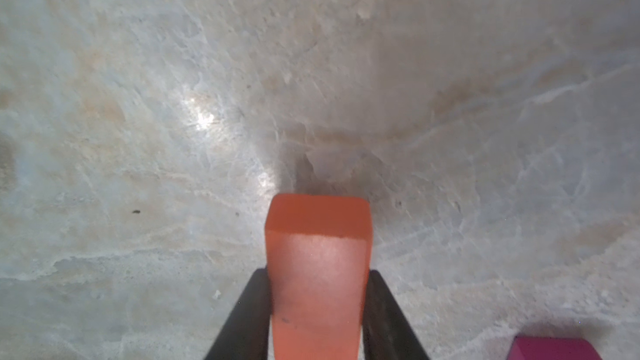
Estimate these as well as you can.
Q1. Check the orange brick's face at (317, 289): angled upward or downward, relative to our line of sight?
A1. down

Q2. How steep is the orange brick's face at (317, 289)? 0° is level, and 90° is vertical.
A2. 2°

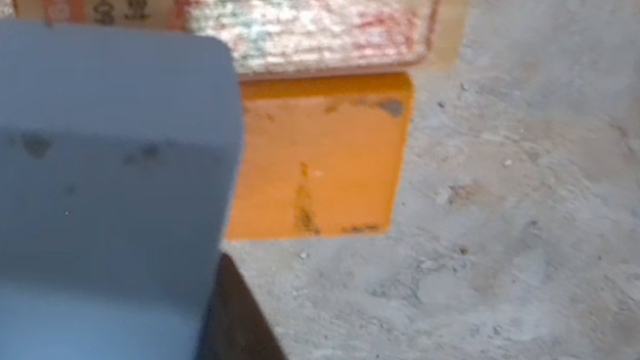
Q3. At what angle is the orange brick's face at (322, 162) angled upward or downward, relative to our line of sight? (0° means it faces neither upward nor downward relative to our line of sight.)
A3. 48° down

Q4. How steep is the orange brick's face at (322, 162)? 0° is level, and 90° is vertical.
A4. 1°

